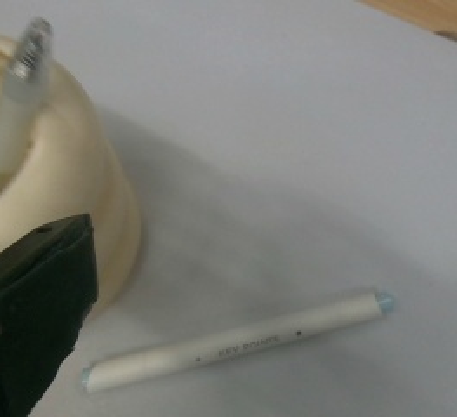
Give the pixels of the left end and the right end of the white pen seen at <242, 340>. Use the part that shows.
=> <82, 381> and <393, 300>
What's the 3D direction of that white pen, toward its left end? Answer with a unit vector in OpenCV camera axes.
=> [-0.97, 0.21, -0.10]
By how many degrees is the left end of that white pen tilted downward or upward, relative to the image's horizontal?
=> 15° downward.
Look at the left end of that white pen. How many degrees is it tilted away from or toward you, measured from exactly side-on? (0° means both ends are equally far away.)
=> 4° toward me.
